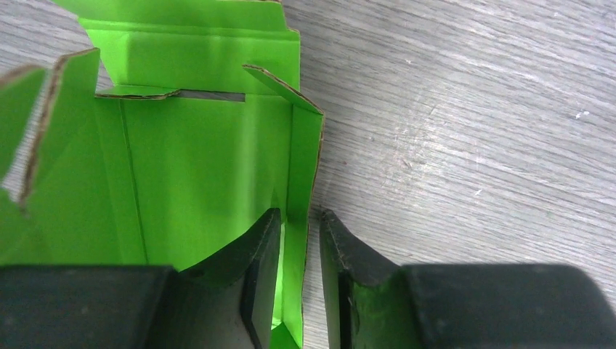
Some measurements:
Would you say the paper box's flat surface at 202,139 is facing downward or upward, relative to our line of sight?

Downward.

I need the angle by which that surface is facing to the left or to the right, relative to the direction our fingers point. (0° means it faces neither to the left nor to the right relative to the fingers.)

1° to the left.

